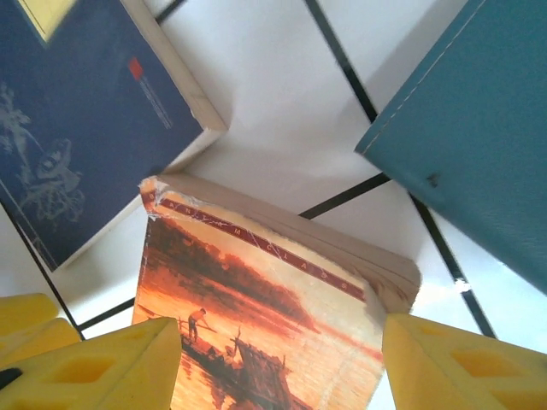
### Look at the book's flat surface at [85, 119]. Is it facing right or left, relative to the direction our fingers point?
left

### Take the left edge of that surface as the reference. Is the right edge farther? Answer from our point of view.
nope

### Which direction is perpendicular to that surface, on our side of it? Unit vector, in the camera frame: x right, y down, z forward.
[-0.36, 0.22, -0.91]

